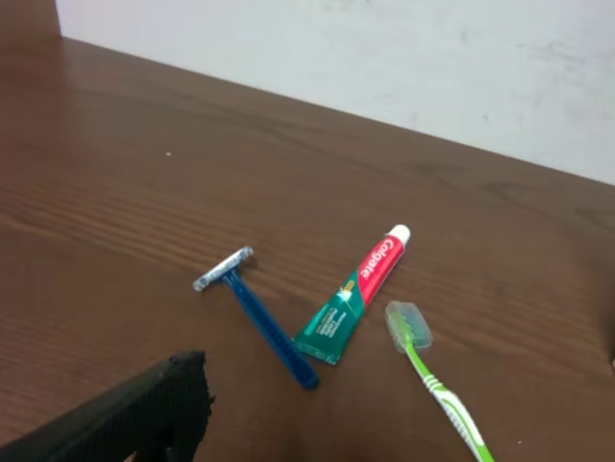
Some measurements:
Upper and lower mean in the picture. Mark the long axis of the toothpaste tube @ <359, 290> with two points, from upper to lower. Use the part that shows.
<405, 226> and <311, 358>
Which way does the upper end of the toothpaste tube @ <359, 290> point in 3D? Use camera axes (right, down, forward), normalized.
x=0.55, y=-0.57, z=0.62
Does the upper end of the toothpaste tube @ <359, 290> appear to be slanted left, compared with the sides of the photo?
No.
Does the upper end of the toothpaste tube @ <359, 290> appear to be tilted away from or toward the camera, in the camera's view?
Away.
